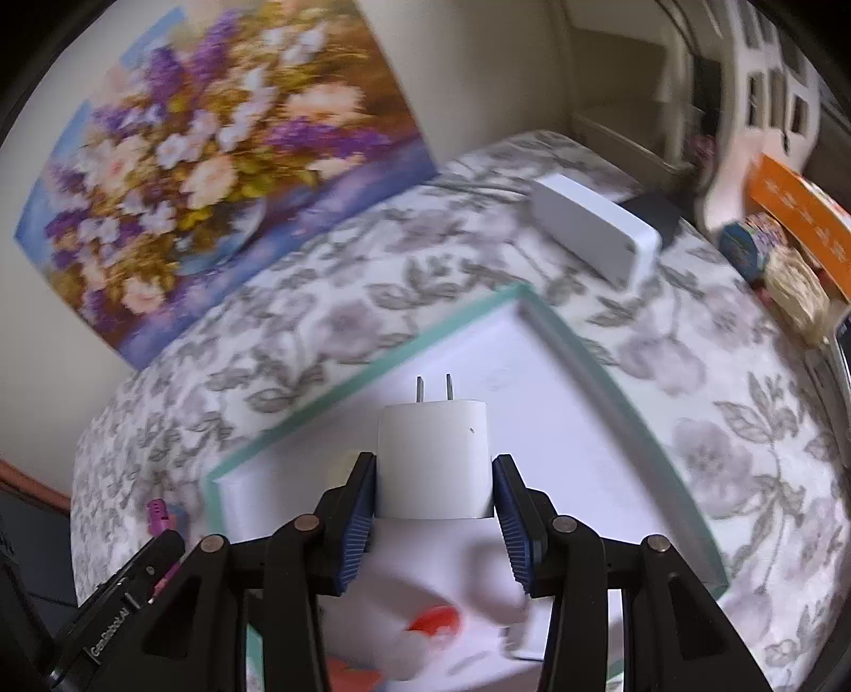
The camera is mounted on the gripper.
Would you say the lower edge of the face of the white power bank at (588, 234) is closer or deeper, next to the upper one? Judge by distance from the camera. Deeper.
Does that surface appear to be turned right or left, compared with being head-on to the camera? Left.
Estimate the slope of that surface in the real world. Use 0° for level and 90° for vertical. 82 degrees.
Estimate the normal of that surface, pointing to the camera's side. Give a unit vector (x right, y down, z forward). x=-0.87, y=0.48, z=-0.13
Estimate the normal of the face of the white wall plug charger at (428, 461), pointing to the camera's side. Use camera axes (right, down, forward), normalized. x=-0.22, y=-0.43, z=-0.88
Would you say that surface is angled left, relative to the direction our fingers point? Yes.
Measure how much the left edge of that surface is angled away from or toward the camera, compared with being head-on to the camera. 13 degrees away.
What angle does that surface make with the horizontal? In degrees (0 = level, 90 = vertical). 8 degrees.
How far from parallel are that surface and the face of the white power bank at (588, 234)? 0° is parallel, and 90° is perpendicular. 84 degrees.
